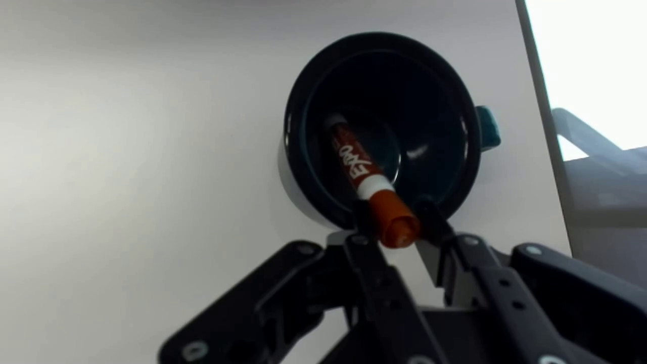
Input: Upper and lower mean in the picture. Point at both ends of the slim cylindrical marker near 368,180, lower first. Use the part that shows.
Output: 408,245 and 328,116
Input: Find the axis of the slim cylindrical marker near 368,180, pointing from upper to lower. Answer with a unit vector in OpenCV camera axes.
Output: (0.25, 0.56, -0.79)
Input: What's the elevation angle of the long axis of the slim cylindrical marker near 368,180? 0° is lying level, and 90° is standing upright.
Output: 49°
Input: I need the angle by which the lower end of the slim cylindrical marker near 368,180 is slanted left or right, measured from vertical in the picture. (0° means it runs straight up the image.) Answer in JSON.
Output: {"direction": "right", "degrees": 31}
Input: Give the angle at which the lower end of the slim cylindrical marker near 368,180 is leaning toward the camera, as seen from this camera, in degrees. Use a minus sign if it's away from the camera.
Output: 52
